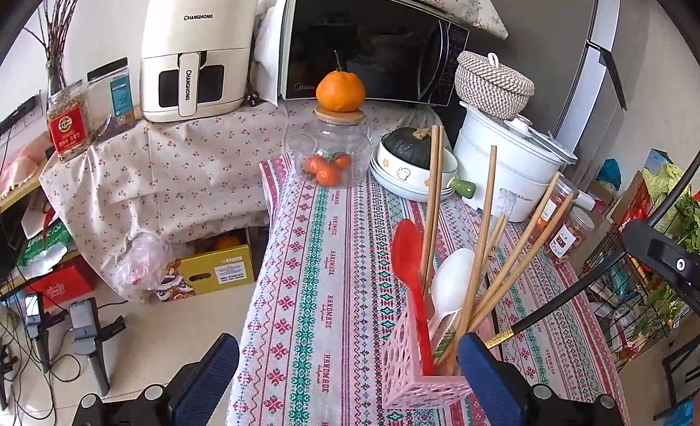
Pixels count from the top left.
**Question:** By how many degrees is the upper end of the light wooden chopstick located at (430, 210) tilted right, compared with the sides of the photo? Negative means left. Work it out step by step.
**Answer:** Ends: upper (435, 125); lower (420, 294)
Result: 5

